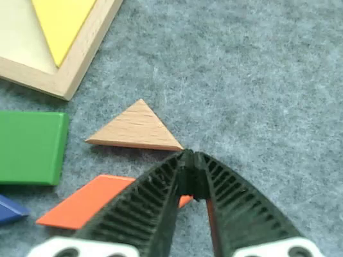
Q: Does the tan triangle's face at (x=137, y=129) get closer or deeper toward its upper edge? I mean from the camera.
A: Deeper.
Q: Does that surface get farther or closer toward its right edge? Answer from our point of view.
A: Closer.
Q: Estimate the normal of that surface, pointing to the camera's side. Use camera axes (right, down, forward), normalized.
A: x=-0.07, y=-0.21, z=-0.98
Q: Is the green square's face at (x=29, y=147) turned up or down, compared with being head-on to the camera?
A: Up.
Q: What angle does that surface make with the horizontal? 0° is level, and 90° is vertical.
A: 2 degrees.
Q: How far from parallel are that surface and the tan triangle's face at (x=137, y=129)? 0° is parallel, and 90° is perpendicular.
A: 1 degree.
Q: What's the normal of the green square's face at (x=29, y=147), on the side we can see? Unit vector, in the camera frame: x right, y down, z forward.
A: x=-0.06, y=-0.23, z=-0.97
